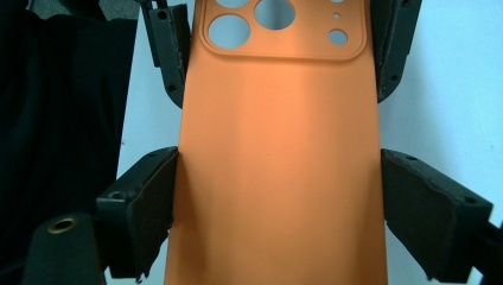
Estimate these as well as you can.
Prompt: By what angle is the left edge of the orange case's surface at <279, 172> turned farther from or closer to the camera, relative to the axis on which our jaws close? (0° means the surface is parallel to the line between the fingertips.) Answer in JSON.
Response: {"direction": "farther", "degrees": 2}

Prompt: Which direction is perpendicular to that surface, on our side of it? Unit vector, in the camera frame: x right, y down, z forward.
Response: x=-0.02, y=-0.19, z=-0.98

